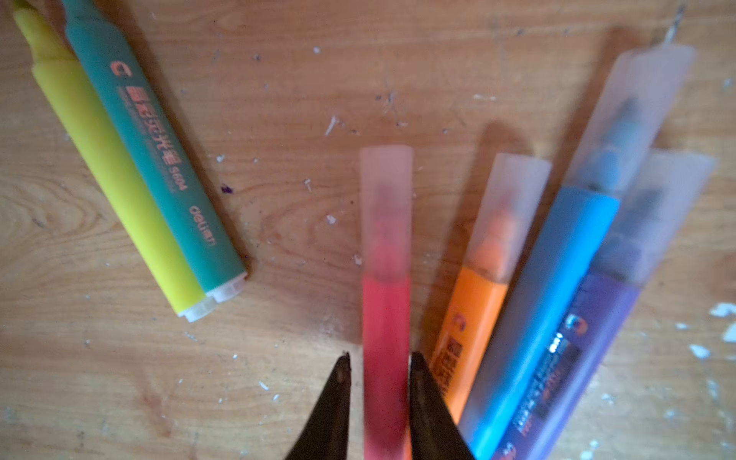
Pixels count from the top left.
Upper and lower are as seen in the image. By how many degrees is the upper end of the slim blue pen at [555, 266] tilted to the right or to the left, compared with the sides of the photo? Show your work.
Ends: upper [660, 45]; lower [467, 449]
Result: 26 degrees right.
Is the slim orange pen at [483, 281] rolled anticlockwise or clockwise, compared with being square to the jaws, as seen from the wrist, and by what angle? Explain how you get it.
Ends: upper [523, 155]; lower [441, 413]
Axis, lower to upper (right, down, forward): [0.24, -0.95, -0.20]
Fingers: [0.01, -0.48, 0.88]
Result: 15 degrees clockwise.
